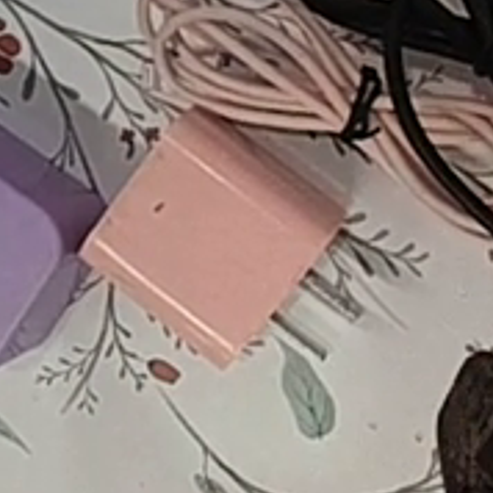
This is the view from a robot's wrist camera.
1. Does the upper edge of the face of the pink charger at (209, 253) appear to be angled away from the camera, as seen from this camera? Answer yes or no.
No.
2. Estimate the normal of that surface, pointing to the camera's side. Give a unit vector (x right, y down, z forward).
x=-0.19, y=0.21, z=-0.96
